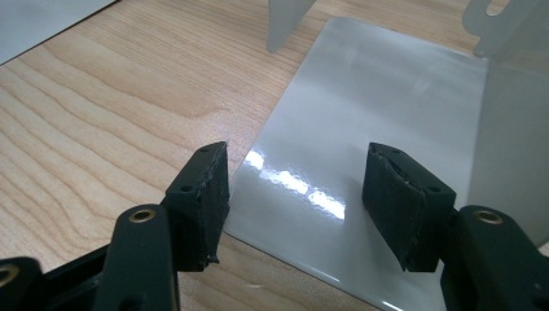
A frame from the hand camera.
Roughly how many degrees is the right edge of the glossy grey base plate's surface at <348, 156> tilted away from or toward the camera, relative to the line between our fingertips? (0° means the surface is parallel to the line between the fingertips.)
0°
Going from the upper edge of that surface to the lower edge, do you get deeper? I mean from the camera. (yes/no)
no
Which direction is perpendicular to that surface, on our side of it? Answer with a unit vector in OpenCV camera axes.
[0.01, -0.49, -0.87]
